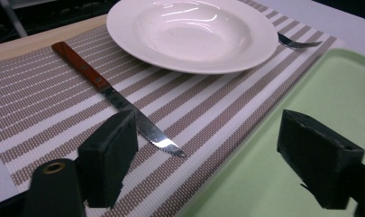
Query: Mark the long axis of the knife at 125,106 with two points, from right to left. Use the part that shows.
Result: 182,159 and 56,42
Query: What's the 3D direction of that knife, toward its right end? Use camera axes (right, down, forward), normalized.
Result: x=0.73, y=0.59, z=-0.34
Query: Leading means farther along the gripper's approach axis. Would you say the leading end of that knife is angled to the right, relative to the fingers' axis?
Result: no
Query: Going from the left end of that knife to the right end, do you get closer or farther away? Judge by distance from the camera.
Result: closer
